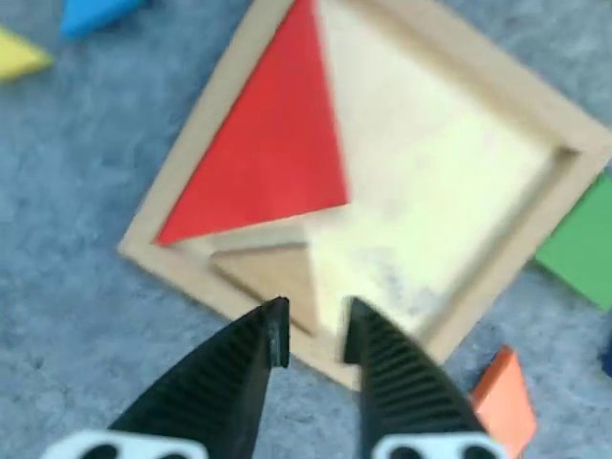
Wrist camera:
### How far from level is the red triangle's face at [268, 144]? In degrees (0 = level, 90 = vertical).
1°

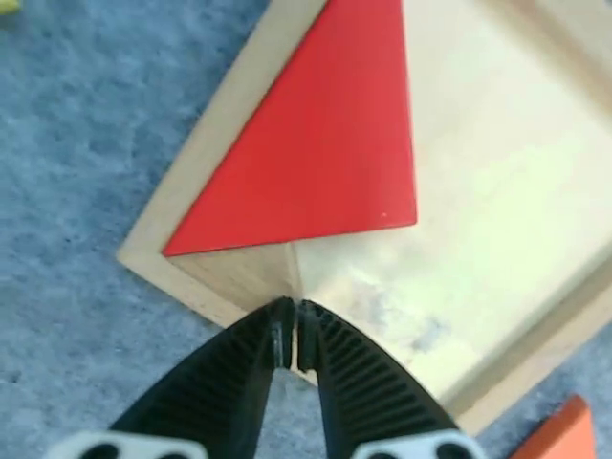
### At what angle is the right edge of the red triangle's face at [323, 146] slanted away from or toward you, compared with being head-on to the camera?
0°

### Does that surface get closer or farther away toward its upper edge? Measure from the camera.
closer

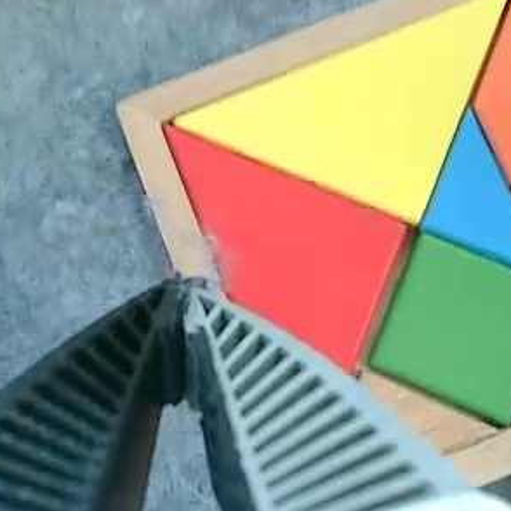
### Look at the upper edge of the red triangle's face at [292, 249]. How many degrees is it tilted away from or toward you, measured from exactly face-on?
away from me by 8°

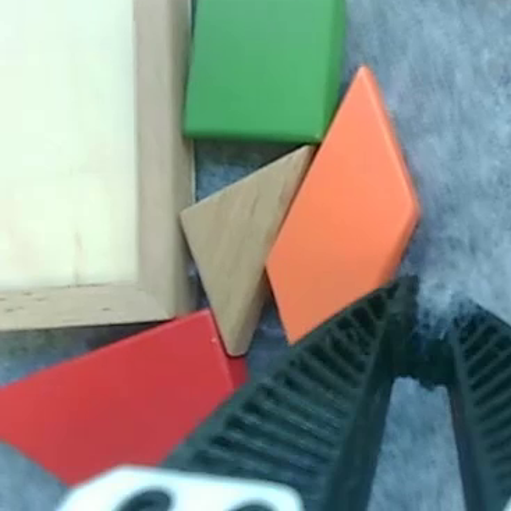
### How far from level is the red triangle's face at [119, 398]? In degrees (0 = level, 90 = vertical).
4°

